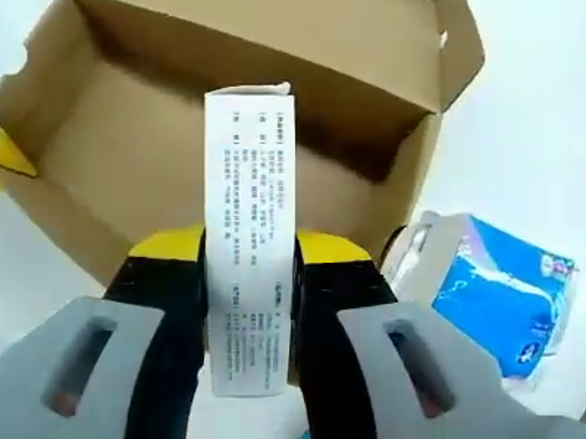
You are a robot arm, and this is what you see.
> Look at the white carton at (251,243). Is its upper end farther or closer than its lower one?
closer
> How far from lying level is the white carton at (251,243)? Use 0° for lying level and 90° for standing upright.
23 degrees
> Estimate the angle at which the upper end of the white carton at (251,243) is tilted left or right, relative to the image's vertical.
0 degrees
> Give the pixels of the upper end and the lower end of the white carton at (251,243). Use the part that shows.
(250,84) and (249,396)
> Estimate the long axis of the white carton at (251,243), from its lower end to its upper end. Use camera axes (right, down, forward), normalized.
[0.01, -0.95, -0.31]
